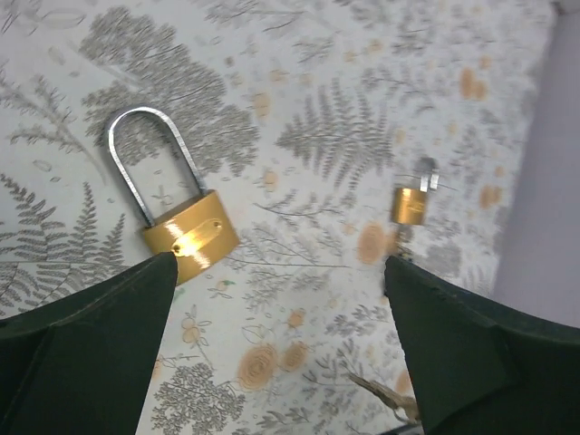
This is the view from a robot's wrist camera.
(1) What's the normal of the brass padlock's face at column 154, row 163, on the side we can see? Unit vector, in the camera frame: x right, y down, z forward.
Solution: (0.63, 0.14, -0.76)
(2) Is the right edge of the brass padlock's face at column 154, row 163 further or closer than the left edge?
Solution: Further
